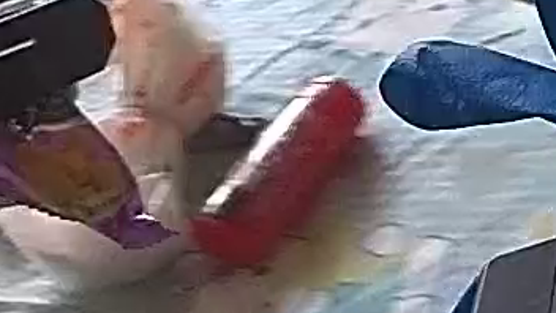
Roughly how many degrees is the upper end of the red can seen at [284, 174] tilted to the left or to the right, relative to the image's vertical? right by 38 deg
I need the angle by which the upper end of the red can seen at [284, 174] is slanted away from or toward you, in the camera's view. away by 30 deg
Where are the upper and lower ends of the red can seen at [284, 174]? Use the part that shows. [353, 87] and [216, 262]
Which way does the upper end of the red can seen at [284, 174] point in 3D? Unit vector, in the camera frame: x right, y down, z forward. x=0.55, y=-0.66, z=0.51
